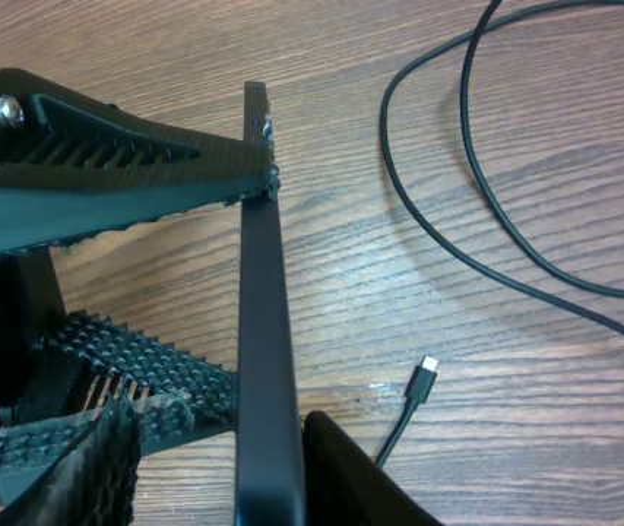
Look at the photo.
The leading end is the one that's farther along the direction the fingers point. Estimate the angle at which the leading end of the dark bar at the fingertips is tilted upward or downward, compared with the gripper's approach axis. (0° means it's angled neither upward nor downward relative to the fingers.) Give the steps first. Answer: Ends: upper (258, 196); lower (274, 524)
Axis, lower to upper (right, down, forward): (-0.11, -0.73, 0.67)
Fingers: (-0.15, -0.42, 0.90)
Result: 22 deg upward
